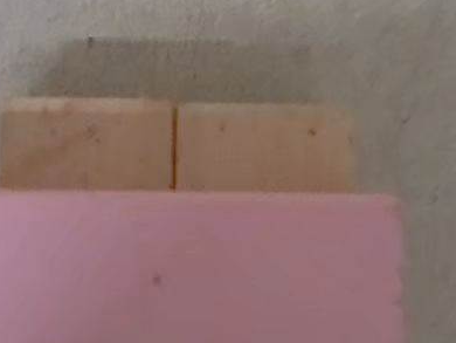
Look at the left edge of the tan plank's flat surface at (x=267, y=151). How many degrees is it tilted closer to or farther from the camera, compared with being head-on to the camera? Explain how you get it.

Normal (right, down, forward): x=0.09, y=-0.09, z=-0.99
Result: 8 degrees closer

